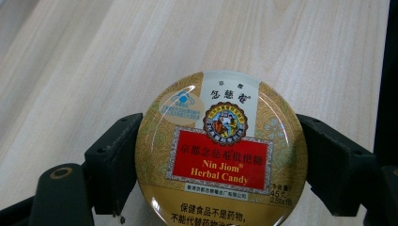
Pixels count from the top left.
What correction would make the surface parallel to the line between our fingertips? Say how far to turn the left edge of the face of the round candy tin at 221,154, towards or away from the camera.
turn it 1° towards the camera
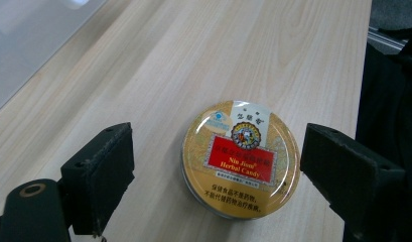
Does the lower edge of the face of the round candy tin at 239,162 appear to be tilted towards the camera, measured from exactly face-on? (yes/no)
yes
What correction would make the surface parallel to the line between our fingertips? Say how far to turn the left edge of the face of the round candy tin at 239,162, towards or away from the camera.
turn it 5° away from the camera
